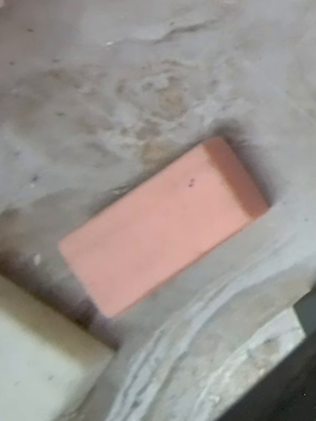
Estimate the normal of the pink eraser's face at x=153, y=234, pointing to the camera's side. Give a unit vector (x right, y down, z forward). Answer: (-0.58, 0.24, -0.78)
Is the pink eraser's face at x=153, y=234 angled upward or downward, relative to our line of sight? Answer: downward
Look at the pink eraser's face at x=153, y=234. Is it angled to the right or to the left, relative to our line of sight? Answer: to the left
